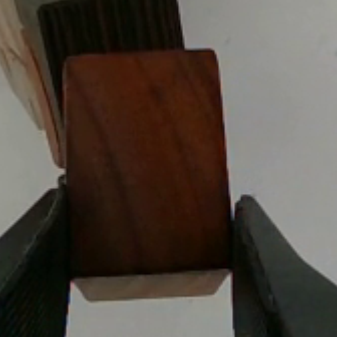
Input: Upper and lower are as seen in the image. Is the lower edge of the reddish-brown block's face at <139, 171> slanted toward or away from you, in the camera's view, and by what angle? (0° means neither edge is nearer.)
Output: Toward by 7 degrees
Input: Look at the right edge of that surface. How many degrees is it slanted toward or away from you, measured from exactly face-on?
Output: Away by 1 degree
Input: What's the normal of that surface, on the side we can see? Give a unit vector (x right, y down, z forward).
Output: [0.05, -0.12, -0.99]
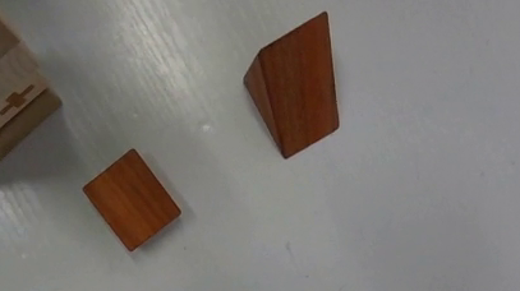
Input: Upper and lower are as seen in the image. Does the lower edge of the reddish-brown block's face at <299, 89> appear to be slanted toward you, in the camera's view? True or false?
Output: False
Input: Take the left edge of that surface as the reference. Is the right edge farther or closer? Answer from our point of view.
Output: Farther
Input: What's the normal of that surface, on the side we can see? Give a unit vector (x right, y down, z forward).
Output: [0.45, 0.56, -0.70]
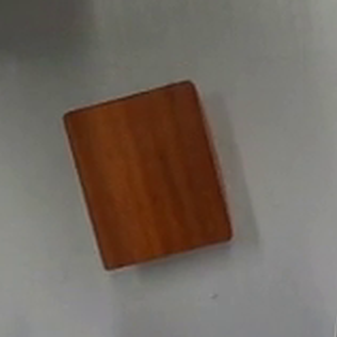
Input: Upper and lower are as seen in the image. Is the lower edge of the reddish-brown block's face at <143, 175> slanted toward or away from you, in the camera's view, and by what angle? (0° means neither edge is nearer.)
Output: Away by 5 degrees
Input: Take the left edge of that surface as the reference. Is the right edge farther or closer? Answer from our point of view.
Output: Closer
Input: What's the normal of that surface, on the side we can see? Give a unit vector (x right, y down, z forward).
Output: [-0.12, 0.08, -0.99]
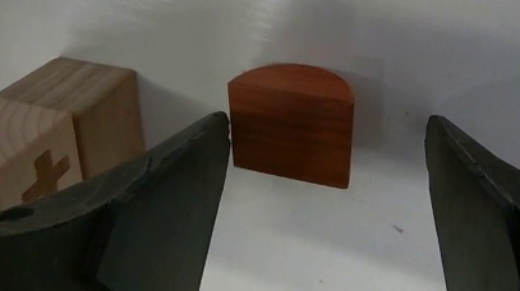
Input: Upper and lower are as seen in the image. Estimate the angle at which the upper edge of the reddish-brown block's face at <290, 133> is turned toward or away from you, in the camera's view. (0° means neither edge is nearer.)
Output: Toward by 33 degrees
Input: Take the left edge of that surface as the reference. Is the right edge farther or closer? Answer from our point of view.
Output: Closer
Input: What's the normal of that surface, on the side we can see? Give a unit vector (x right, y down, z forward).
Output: [-0.33, 0.55, -0.77]
